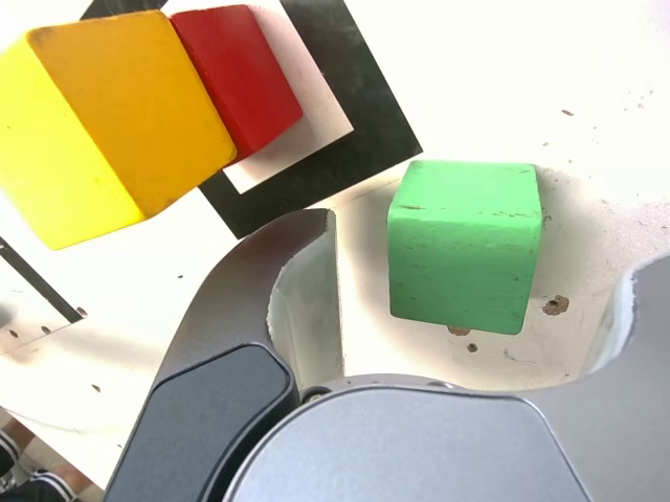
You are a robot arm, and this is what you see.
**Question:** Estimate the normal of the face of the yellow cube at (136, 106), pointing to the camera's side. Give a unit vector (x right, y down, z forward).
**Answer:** x=0.86, y=-0.16, z=-0.48

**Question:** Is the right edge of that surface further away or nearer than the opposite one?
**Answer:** further away

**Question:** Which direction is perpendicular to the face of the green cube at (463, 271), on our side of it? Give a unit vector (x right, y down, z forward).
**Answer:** x=-0.33, y=0.53, z=-0.78

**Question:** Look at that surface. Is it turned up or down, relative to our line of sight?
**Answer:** down

